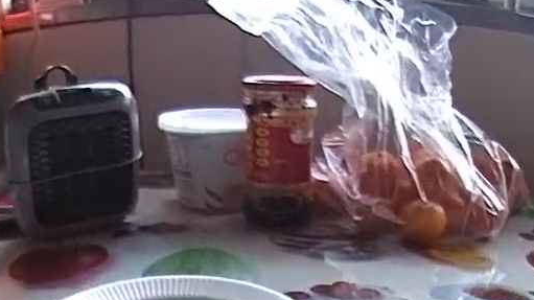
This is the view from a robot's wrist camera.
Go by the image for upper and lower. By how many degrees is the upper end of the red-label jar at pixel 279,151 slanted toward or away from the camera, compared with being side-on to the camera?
toward by 13 degrees

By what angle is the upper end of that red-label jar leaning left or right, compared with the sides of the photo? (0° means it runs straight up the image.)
right by 1 degree

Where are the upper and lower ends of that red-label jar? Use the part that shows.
280,75 and 278,228

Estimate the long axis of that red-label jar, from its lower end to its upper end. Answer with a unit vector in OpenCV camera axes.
x=0.01, y=-0.98, z=-0.22

